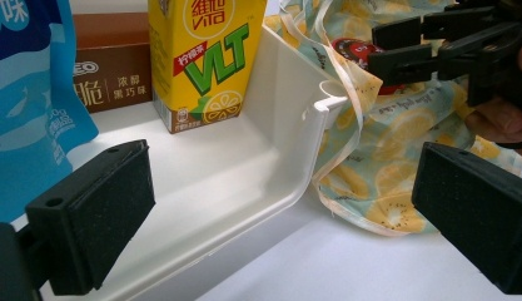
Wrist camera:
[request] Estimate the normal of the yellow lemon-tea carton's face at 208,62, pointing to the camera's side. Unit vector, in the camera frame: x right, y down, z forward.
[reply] x=0.54, y=0.68, z=-0.49
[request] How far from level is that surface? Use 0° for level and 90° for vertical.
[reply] 88 degrees
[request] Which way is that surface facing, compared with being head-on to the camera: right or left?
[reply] right
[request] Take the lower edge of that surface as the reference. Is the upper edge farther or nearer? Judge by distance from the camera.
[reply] nearer
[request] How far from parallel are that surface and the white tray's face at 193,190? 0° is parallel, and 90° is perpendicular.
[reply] 88 degrees
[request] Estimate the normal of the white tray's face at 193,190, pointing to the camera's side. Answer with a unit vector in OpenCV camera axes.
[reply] x=0.22, y=-0.65, z=-0.73
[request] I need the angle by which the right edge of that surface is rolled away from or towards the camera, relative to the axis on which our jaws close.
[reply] 13 degrees away
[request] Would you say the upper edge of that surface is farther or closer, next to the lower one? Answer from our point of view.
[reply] farther
